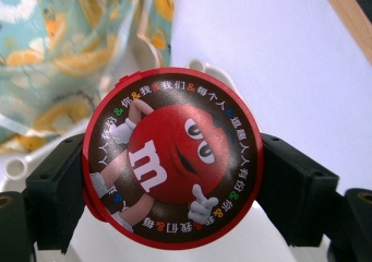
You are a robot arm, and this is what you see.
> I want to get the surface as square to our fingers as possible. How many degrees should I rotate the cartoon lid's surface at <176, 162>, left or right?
0°
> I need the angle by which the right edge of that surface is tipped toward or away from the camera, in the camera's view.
7° away from the camera
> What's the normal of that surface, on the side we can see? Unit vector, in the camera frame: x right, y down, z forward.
x=0.16, y=-0.05, z=-0.99
